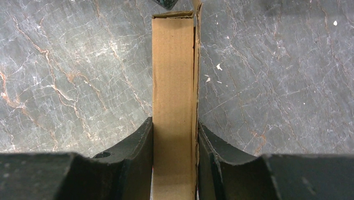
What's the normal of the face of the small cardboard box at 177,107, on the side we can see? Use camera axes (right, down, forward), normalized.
(0.00, 0.03, -1.00)
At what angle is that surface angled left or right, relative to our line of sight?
0°
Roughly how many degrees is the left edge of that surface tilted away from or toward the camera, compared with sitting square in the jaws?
0°
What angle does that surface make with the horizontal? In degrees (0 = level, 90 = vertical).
7°
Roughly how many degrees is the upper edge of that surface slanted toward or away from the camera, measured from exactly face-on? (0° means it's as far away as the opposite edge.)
4° toward
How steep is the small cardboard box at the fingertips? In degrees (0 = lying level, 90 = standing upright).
3°
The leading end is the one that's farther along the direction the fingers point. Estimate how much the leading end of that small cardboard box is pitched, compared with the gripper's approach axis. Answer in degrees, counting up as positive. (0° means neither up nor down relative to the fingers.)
41
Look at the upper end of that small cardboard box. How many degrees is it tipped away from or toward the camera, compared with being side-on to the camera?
2° toward
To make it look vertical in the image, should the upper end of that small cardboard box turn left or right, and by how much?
0°
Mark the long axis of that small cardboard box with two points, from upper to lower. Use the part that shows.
175,0 and 174,199
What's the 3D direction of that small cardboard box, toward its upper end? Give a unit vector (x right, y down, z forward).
(0.00, -1.00, -0.02)
